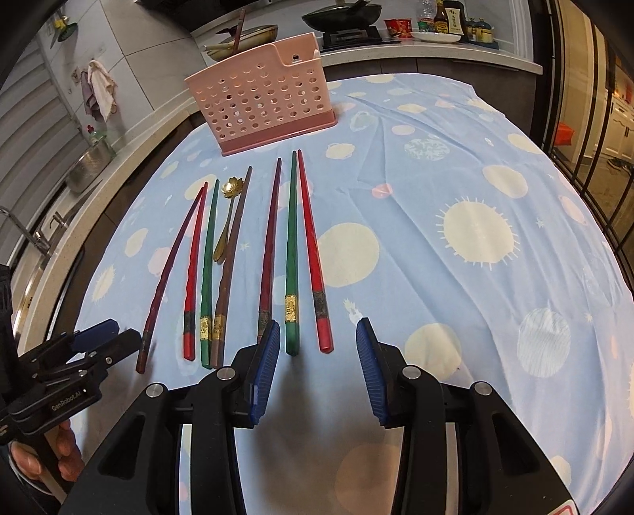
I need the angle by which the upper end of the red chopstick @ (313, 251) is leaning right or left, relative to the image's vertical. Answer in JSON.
{"direction": "left", "degrees": 8}
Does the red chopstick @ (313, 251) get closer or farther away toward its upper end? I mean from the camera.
Farther away
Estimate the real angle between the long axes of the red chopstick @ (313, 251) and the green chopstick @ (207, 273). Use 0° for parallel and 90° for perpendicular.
7°
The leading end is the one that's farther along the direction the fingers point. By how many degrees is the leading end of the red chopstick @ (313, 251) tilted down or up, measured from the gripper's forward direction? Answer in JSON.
{"direction": "up", "degrees": 39}
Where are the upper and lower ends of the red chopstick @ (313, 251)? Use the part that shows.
(299, 150) and (327, 353)
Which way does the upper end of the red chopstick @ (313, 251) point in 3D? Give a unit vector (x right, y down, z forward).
[-0.12, -0.78, 0.62]
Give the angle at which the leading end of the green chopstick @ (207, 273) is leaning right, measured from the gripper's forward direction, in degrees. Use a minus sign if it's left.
-17
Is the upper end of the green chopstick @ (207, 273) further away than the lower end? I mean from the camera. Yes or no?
Yes
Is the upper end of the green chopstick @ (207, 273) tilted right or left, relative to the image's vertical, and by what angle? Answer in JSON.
{"direction": "right", "degrees": 3}
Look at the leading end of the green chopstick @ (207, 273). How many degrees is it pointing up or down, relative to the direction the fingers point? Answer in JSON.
{"direction": "up", "degrees": 36}
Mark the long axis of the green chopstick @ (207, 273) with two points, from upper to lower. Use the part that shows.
(218, 179) and (207, 368)
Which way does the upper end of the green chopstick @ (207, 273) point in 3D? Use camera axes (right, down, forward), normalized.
[-0.23, -0.73, 0.64]
